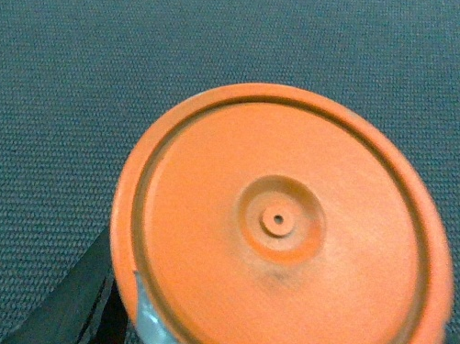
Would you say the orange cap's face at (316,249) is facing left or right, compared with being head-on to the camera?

Right

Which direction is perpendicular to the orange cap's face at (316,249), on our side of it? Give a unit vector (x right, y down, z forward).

x=0.15, y=-0.20, z=-0.97

